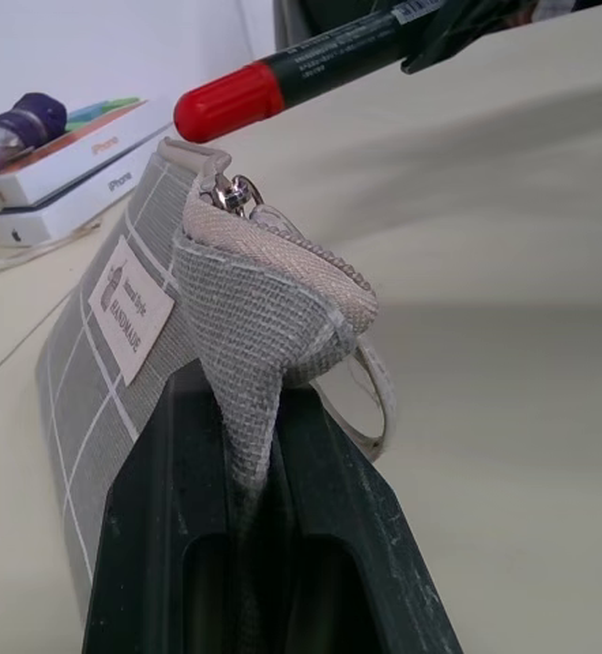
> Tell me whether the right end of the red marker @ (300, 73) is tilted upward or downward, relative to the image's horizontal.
Upward
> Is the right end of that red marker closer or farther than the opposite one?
Farther
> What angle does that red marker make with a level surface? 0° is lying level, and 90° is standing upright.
1 degree
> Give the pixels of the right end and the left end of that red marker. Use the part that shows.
(445, 11) and (176, 127)
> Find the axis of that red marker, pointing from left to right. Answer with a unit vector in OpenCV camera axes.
(0.82, -0.45, 0.36)
